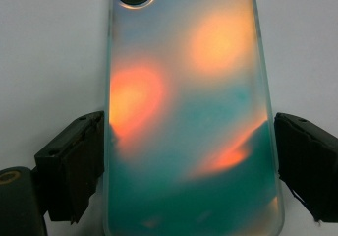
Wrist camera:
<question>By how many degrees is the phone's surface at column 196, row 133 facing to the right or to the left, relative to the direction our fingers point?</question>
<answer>5° left</answer>
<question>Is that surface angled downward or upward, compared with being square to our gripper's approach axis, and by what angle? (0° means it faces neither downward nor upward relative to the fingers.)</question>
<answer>28° up</answer>
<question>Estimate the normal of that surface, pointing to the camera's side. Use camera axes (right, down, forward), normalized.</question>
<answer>x=-0.07, y=-0.17, z=-0.98</answer>
